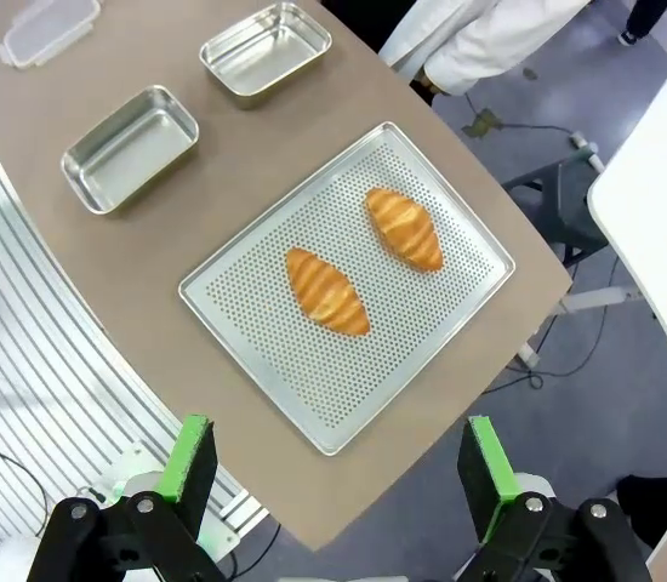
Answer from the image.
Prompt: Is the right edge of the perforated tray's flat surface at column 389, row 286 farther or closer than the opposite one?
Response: farther

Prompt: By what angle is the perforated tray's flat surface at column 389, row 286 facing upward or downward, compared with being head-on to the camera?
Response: 9° up

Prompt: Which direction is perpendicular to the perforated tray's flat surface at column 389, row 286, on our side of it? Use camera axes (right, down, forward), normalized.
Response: [0.17, -0.14, -0.98]

